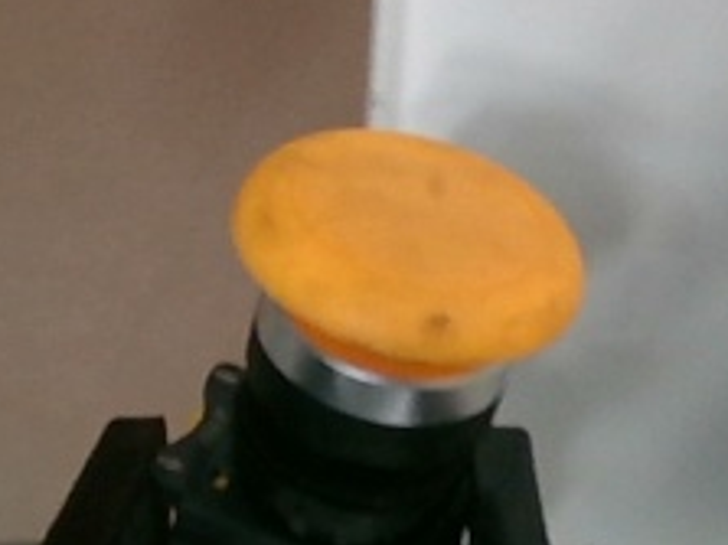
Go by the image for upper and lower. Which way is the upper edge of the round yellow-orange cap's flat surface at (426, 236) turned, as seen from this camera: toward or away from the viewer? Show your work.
Normal (right, down, forward): x=0.19, y=-0.75, z=-0.63
Result: Away
